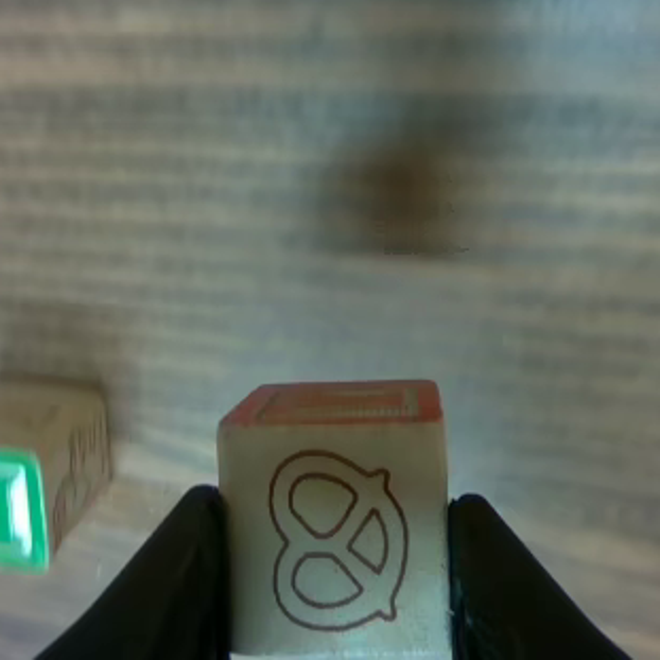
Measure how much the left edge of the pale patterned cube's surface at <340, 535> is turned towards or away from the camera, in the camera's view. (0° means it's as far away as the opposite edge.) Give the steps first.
Normal (right, down, forward): x=-0.11, y=0.07, z=-0.99
Result: 6 degrees away.
